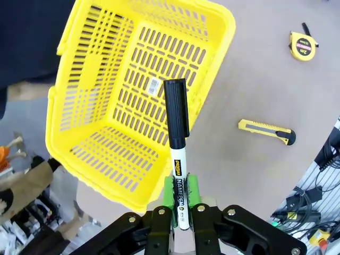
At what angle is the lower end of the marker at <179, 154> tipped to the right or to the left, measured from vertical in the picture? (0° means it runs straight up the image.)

2° right

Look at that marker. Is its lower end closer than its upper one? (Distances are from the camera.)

no

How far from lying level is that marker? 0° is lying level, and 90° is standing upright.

5°

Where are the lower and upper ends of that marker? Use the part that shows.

<182, 229> and <175, 79>

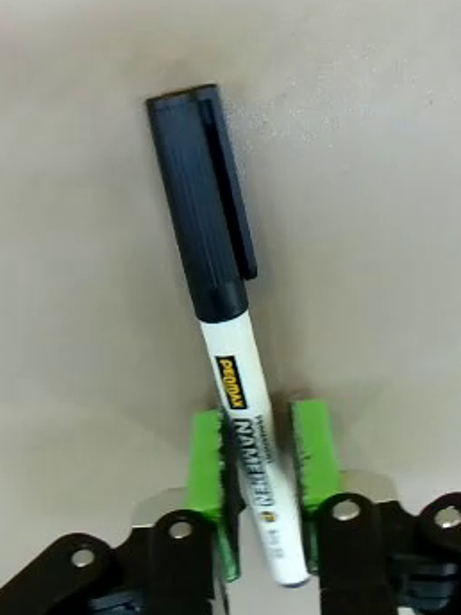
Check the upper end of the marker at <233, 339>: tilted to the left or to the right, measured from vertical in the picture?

left

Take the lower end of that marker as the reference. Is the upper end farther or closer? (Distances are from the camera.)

closer

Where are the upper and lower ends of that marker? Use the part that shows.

<179, 91> and <288, 586>

